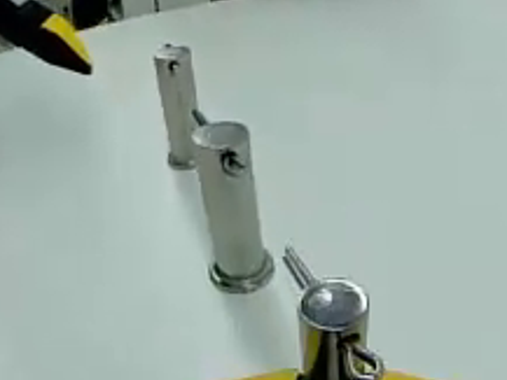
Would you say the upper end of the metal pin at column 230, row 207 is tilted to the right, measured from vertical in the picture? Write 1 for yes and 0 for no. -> 0
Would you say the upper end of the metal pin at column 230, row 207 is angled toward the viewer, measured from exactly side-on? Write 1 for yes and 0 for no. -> 1
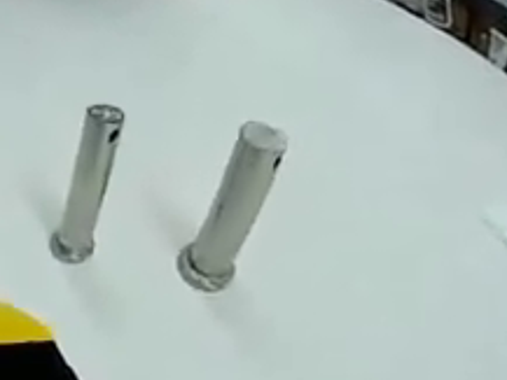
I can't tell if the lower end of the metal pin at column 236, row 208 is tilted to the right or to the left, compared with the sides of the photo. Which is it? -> left
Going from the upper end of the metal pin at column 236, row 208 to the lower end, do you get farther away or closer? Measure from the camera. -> farther away
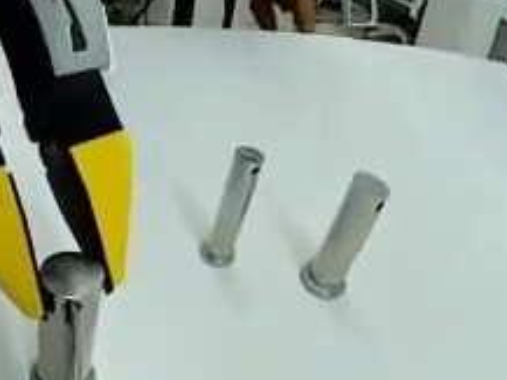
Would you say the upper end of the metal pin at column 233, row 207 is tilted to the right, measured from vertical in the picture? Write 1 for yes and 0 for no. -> 1
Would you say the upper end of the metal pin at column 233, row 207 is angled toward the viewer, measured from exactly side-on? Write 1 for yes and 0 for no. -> 1
